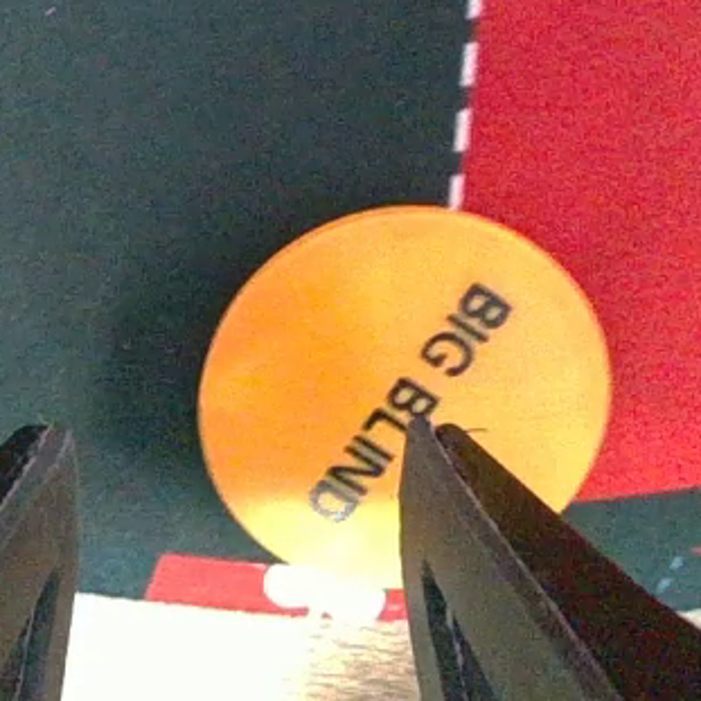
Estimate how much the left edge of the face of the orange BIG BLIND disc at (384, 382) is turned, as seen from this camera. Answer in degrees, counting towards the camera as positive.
11
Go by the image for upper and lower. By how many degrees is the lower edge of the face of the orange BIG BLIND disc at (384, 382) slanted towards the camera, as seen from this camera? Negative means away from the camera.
-25
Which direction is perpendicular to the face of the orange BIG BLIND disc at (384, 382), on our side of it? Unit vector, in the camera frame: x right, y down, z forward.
(0.14, 0.38, -0.91)
